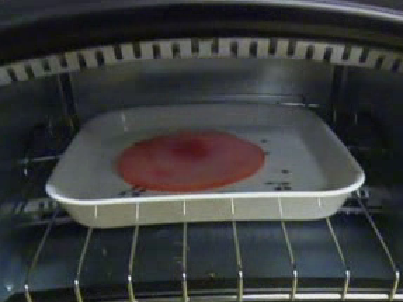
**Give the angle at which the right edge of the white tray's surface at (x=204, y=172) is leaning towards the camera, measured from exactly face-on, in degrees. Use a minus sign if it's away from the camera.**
7

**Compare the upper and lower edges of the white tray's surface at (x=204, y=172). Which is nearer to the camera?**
Lower.

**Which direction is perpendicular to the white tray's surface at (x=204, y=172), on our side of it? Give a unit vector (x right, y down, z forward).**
[-0.06, -0.90, -0.43]

